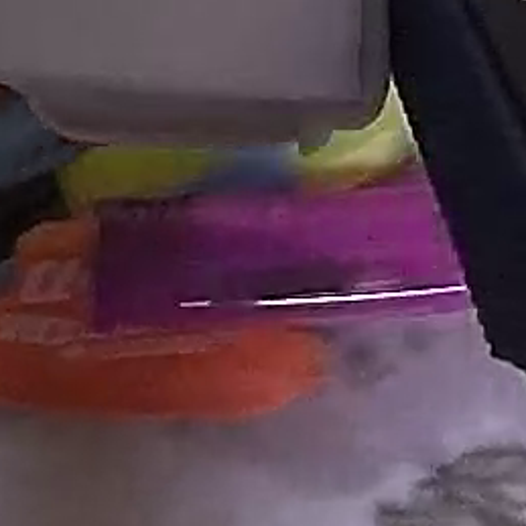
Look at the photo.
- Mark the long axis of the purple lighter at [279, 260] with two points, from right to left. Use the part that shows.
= [465, 244] and [92, 265]
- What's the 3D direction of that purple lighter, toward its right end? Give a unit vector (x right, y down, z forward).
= (1.00, -0.04, 0.08)
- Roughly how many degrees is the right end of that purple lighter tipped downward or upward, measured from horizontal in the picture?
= 3° up
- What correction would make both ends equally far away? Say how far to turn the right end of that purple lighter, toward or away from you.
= turn it 5° toward me
